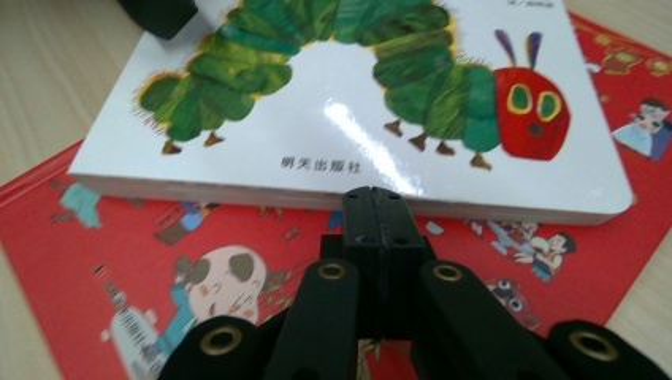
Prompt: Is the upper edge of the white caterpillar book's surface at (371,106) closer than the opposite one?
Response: no

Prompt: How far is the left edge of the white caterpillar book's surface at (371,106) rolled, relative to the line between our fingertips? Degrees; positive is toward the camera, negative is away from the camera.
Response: -2

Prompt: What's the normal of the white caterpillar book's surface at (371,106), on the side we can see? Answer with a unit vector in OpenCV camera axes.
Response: (-0.03, -0.48, -0.88)

